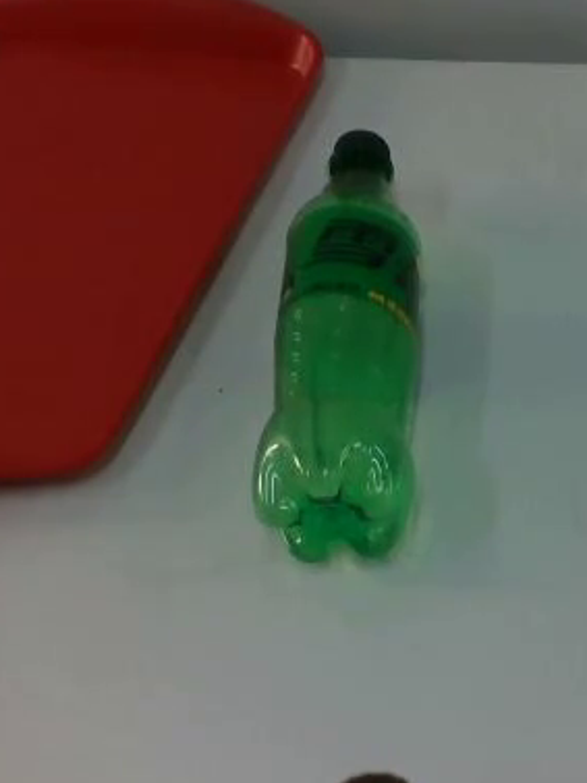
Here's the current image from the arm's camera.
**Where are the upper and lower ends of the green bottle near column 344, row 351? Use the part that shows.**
column 361, row 131 and column 327, row 561

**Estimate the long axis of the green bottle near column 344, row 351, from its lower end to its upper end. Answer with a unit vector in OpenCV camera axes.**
[0.09, -0.75, 0.66]

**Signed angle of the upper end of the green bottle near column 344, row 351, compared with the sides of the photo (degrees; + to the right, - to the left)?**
4

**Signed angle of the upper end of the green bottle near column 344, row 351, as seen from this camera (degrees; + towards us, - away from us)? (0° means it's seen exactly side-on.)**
-45

